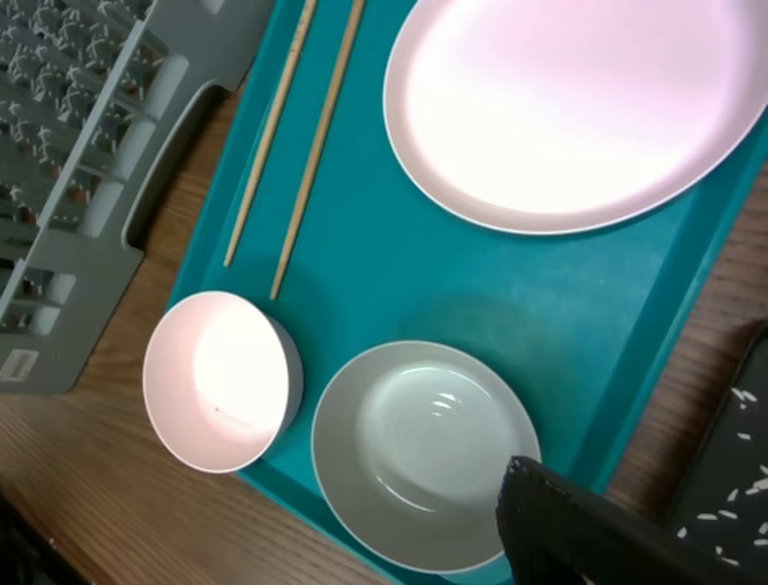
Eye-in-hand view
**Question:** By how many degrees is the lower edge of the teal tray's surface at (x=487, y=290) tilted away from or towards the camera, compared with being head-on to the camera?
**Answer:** 6° towards

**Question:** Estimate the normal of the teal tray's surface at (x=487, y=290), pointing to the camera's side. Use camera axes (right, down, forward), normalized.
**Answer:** [-0.30, -0.10, -0.95]

